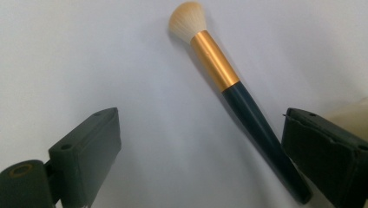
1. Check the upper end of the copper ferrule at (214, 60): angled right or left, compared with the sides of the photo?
Left
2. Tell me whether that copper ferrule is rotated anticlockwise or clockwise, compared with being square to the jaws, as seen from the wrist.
Anticlockwise
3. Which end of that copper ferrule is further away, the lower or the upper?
The upper end
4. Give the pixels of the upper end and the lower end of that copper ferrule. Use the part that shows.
(196, 33) and (230, 86)
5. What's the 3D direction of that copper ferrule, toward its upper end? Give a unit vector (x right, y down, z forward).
[-0.52, -0.85, 0.08]
